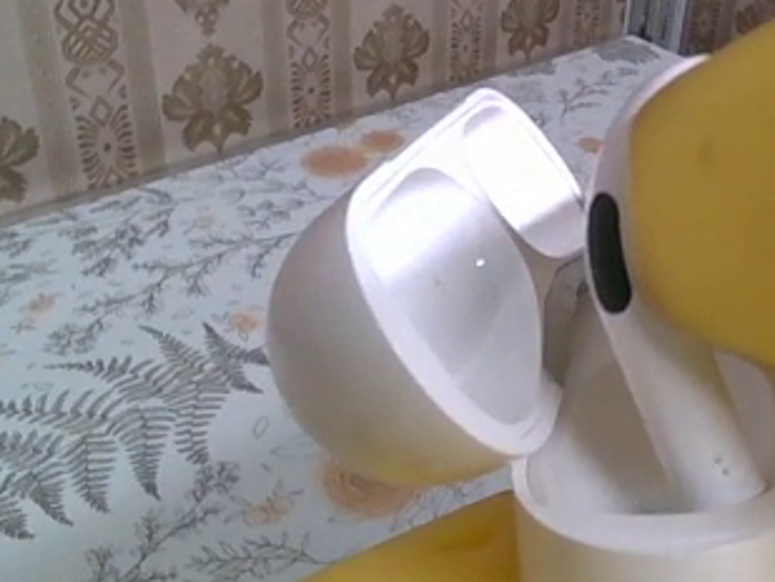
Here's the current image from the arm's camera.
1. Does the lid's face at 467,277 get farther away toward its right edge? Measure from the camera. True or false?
true
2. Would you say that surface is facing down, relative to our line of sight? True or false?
false
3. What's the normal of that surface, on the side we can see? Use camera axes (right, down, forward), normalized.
x=0.72, y=-0.51, z=-0.48
